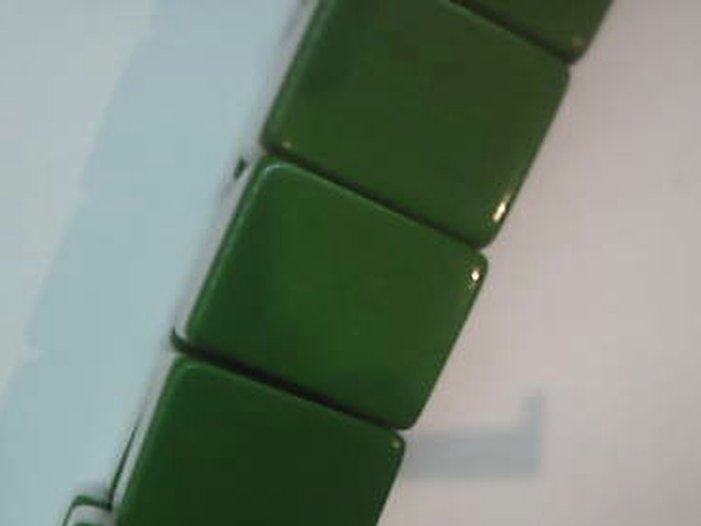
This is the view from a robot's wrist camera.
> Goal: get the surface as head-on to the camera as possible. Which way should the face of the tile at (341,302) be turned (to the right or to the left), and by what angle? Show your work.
Normal (right, down, forward): (0.27, -0.05, -0.96)
Result: turn it left by 15°
